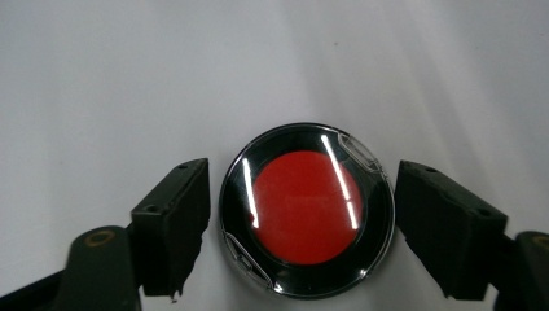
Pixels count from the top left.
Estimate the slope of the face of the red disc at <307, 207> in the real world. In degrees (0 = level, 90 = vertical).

3°.

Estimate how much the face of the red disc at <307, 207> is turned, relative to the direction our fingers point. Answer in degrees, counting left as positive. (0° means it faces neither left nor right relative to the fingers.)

4

